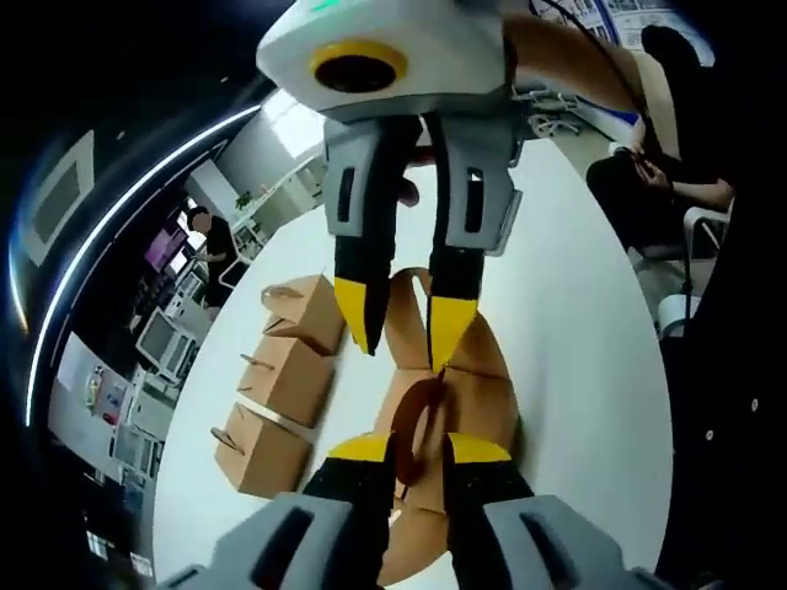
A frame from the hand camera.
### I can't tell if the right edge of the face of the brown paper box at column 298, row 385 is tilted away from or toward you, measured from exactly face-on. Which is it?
away

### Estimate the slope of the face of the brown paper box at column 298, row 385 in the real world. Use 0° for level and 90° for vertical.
90 degrees

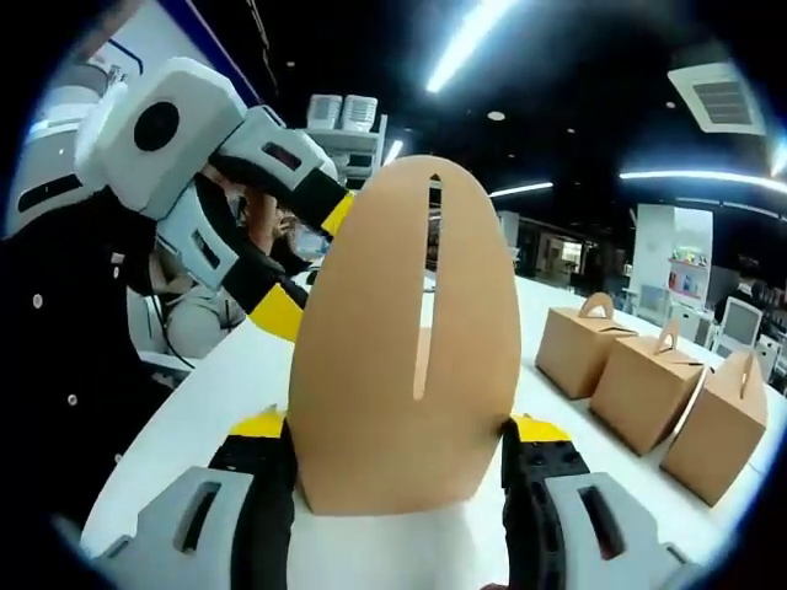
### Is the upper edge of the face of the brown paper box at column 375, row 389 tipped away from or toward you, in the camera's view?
toward

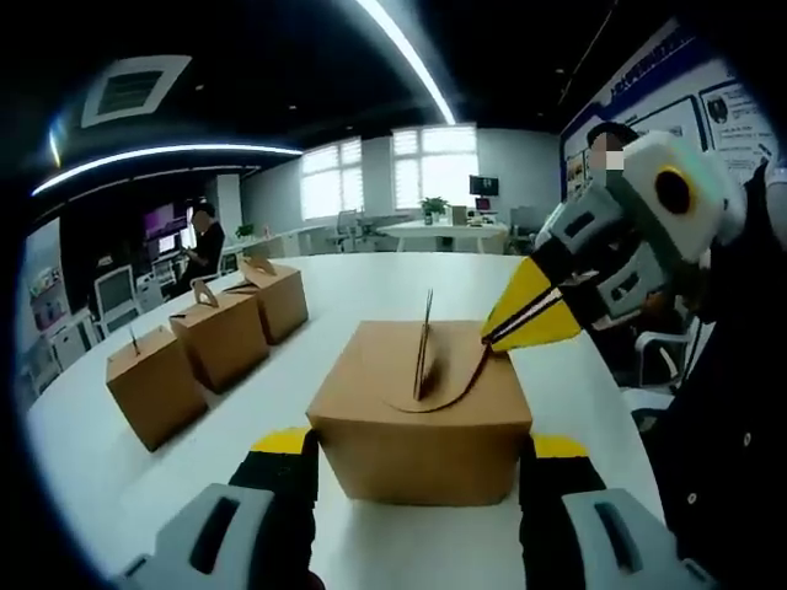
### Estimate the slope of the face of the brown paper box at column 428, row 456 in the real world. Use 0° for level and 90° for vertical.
89 degrees

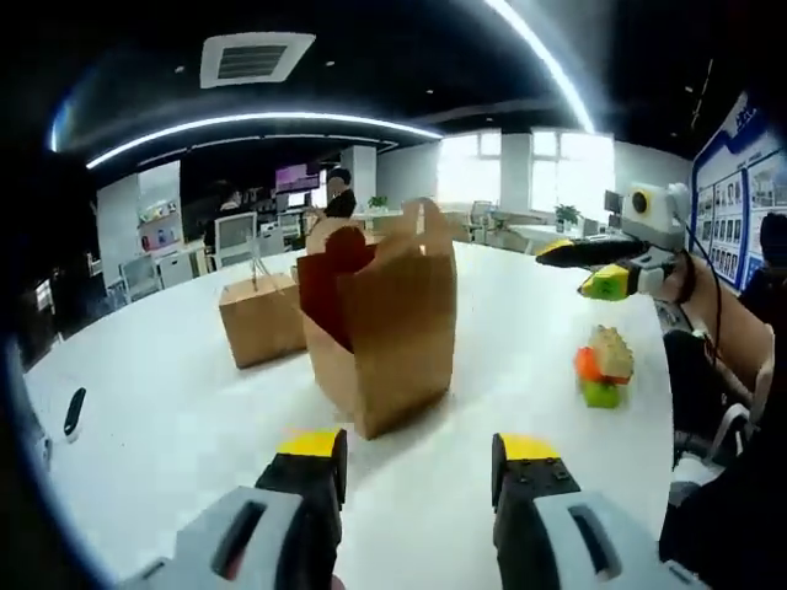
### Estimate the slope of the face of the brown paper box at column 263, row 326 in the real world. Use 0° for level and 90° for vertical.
90 degrees

